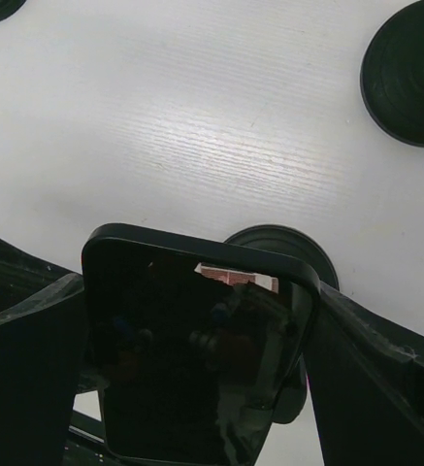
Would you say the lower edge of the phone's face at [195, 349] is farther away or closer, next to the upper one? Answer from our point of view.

farther away

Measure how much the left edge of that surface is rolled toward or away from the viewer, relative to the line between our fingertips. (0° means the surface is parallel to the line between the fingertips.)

away by 6 deg

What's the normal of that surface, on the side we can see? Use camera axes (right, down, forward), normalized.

x=-0.08, y=0.49, z=-0.87

